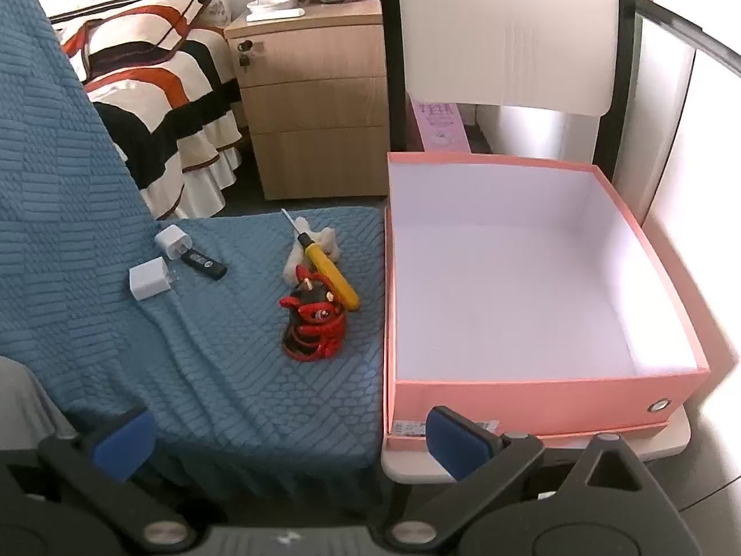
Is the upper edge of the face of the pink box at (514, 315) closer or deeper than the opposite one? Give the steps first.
Normal (right, down, forward): [-0.03, -0.70, -0.72]
Result: deeper

